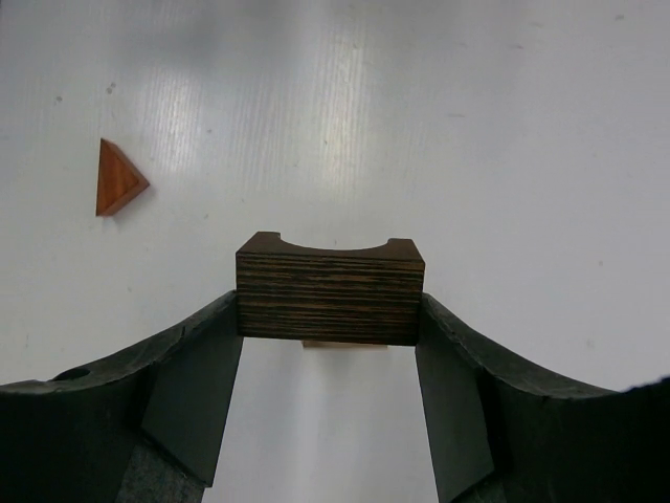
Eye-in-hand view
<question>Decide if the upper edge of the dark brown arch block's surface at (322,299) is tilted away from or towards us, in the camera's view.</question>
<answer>Towards us.</answer>
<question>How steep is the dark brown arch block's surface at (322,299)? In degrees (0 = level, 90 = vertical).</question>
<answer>14 degrees.</answer>
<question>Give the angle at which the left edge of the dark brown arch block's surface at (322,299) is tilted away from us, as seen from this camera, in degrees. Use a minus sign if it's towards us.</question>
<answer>5</answer>
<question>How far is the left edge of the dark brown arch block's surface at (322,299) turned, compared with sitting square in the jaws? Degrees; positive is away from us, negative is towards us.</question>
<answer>1</answer>
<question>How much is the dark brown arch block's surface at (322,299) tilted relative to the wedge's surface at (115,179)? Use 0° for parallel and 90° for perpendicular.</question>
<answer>15 degrees.</answer>
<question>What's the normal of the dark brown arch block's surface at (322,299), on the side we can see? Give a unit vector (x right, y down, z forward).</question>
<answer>x=-0.05, y=0.25, z=-0.97</answer>
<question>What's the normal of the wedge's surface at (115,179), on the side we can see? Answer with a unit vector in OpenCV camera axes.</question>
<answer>x=0.14, y=0.07, z=-0.99</answer>
